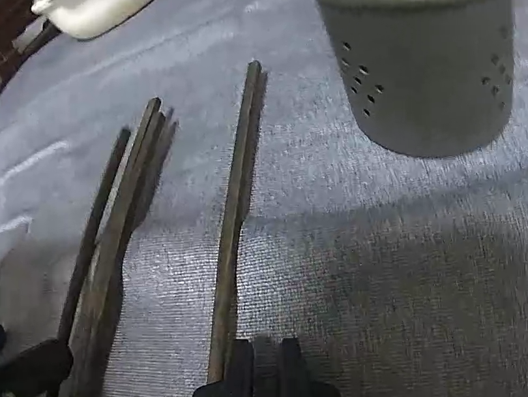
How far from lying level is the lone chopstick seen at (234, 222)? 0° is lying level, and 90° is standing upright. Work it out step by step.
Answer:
Ends: lower (214, 383); upper (258, 61)
Axis, upper to lower (right, down, forward): x=-0.07, y=0.78, z=-0.62
Up: x=-0.37, y=-0.59, z=-0.72
Result: 1 degree
